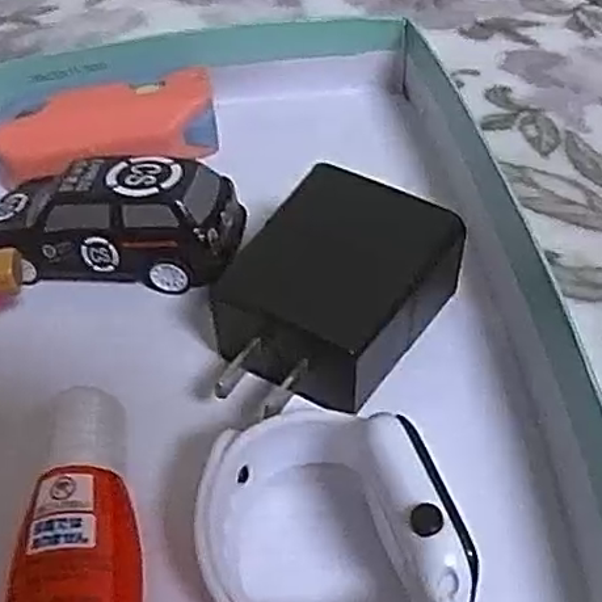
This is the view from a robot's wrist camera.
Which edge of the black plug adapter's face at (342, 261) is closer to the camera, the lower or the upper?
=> Lower
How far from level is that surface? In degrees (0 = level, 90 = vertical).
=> 7°
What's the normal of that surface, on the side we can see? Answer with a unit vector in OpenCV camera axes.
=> x=-0.01, y=-0.61, z=-0.79
